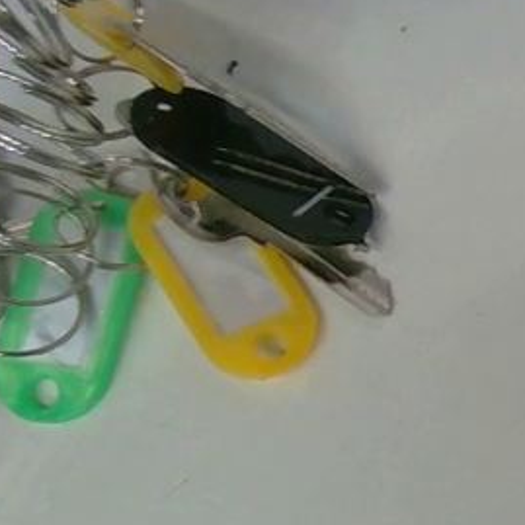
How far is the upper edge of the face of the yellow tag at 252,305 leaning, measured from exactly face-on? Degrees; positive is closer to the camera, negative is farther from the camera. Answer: -16
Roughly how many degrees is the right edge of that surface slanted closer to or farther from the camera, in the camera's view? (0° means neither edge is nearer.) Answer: closer by 20°
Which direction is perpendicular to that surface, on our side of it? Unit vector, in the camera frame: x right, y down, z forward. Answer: [-0.31, -0.31, -0.90]
